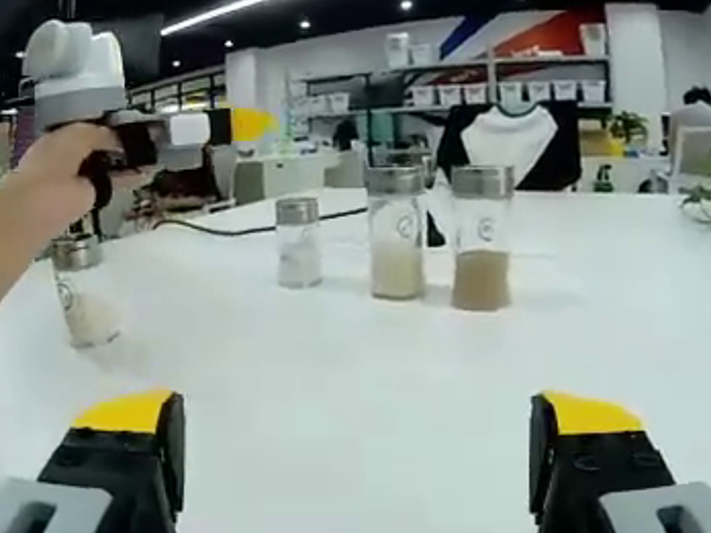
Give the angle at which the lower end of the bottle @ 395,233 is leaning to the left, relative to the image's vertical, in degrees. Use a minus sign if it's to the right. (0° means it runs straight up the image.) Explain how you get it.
Ends: lower 396,298; upper 394,167
Result: -1
